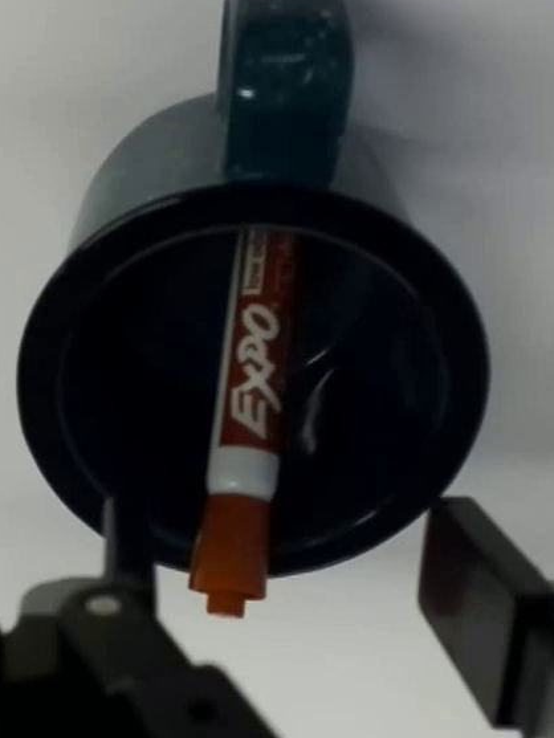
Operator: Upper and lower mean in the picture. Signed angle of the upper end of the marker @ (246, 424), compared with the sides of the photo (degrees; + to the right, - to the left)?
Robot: 8
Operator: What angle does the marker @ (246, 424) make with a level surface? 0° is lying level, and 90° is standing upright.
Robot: 45 degrees.
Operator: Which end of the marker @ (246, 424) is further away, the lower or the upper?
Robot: Upper.
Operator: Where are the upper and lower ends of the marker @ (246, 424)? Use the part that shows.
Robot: (272, 230) and (221, 615)
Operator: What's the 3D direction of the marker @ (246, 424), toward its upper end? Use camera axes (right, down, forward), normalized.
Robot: x=0.11, y=-0.95, z=0.28
